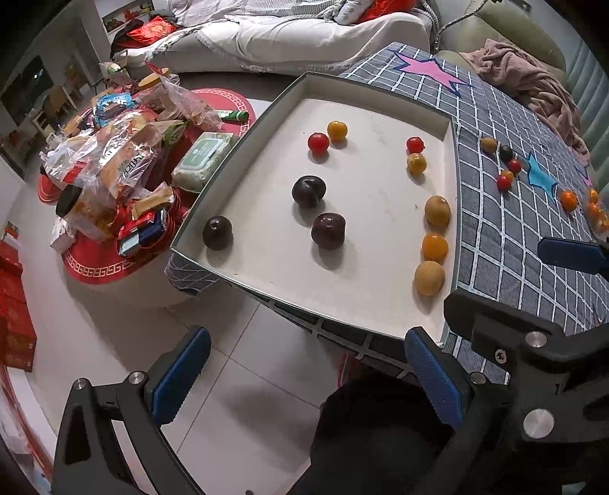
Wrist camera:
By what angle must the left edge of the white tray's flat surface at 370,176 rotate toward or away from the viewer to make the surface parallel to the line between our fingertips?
turn it 1° toward the viewer
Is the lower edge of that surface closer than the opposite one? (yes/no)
yes
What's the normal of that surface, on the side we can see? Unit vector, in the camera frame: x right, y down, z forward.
x=-0.01, y=-0.40, z=-0.92
